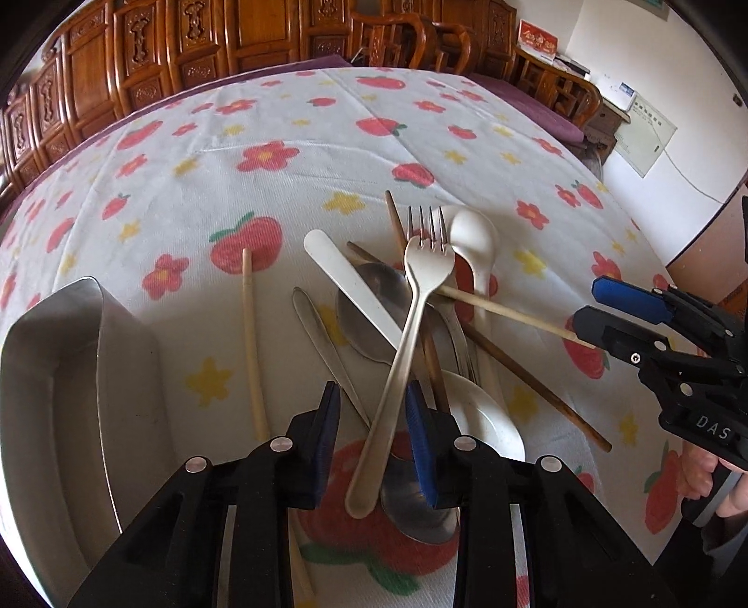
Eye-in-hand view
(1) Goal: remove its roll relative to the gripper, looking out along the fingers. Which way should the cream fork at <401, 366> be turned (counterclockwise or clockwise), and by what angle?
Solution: Turn it 18° counterclockwise
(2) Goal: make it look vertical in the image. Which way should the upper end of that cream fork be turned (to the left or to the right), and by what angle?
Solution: Turn it 15° to the left
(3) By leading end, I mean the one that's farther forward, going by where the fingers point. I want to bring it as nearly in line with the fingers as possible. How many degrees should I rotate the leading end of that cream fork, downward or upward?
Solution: Turn it 61° downward
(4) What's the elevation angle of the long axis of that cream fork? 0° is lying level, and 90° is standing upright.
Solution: 14°
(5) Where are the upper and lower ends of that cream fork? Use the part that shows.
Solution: <439, 211> and <355, 518>
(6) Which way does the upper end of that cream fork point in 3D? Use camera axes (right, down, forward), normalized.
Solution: [0.27, -0.92, 0.27]
